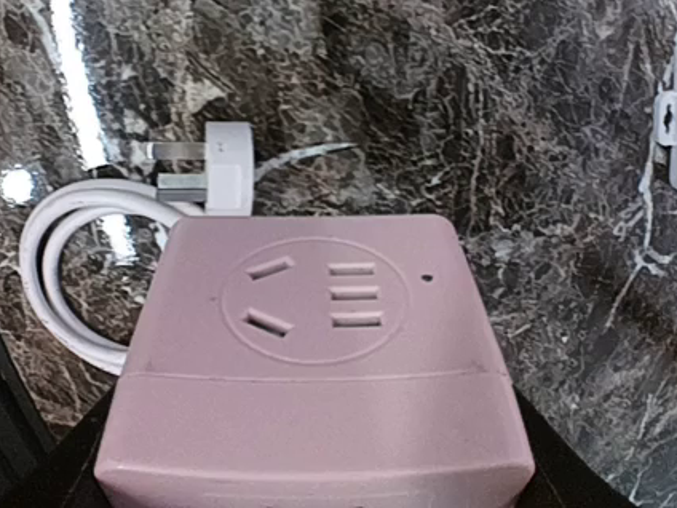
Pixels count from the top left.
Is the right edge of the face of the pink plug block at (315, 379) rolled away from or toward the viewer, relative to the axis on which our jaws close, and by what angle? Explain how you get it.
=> Normal (right, down, forward): (0.01, -0.78, -0.63)
Line between the fingertips: (1.00, -0.01, 0.03)
Result: 0 degrees
